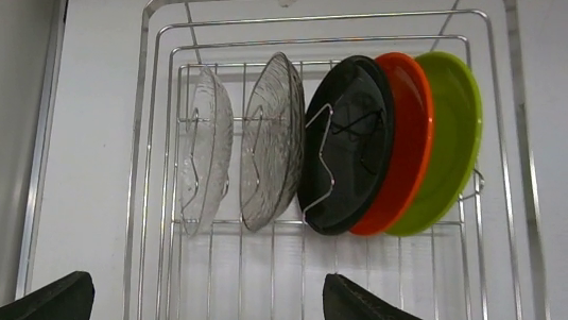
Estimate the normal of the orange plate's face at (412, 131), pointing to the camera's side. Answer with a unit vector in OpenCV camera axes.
(-0.91, -0.15, -0.39)
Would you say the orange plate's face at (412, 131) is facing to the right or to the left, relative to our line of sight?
left
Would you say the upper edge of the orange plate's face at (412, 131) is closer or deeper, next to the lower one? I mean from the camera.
deeper
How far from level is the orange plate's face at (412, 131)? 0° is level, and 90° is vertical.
67°
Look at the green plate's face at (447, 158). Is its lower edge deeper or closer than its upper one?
closer
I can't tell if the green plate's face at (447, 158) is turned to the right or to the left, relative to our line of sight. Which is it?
left
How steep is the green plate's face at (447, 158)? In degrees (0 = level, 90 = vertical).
67°
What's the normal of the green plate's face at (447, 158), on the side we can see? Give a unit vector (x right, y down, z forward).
(-0.91, -0.15, -0.39)
